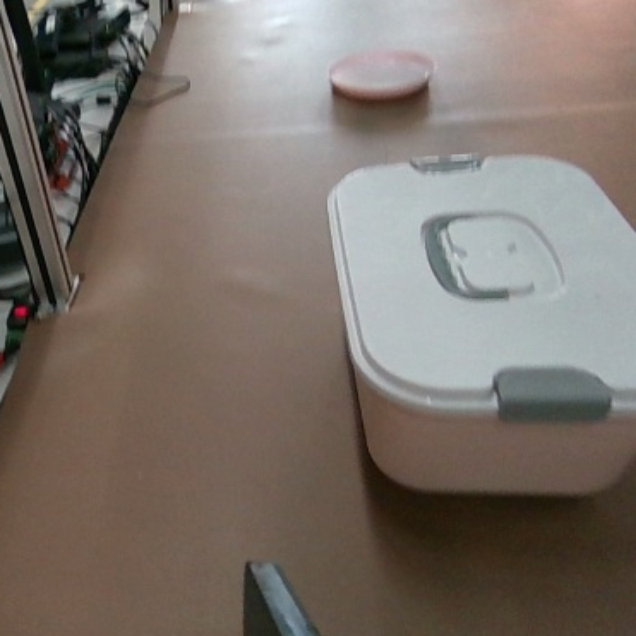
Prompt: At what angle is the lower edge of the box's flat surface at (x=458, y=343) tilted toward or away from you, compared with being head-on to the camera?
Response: toward me by 45 deg

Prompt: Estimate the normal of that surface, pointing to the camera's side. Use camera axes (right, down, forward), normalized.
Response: x=0.02, y=-0.73, z=-0.68

